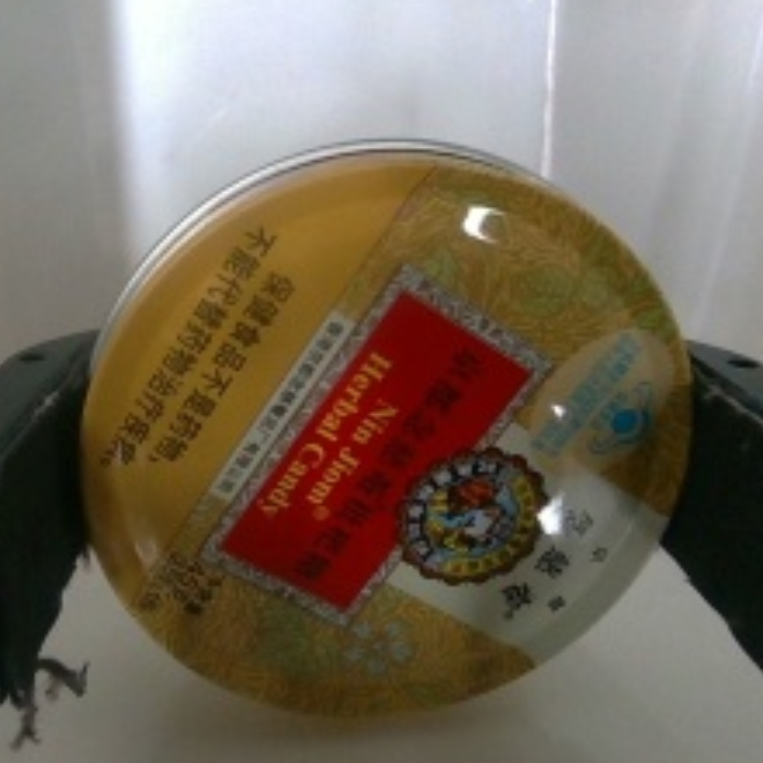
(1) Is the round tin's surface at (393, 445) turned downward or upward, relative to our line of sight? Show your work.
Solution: Normal (right, down, forward): x=0.16, y=0.32, z=-0.93
Result: Downward.
